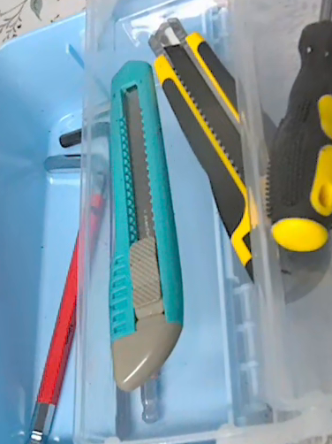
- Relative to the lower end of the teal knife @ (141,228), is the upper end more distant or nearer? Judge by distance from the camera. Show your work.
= Ends: upper (132,61); lower (150,390)
Axis, lower to upper (right, down, forward): x=-0.07, y=-0.85, z=0.53
Result: More distant.
